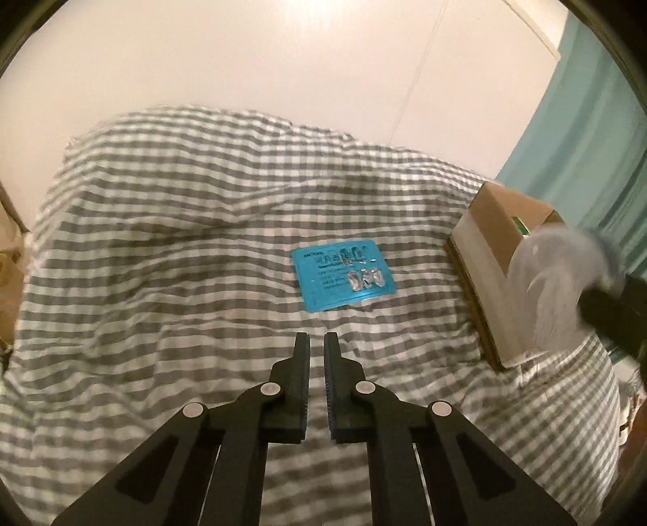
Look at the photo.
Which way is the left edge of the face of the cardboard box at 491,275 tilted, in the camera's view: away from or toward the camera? Away.
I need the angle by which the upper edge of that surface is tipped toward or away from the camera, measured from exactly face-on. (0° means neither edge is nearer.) 1 deg toward.
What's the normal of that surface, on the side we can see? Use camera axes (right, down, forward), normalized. x=-0.97, y=0.01, z=-0.23
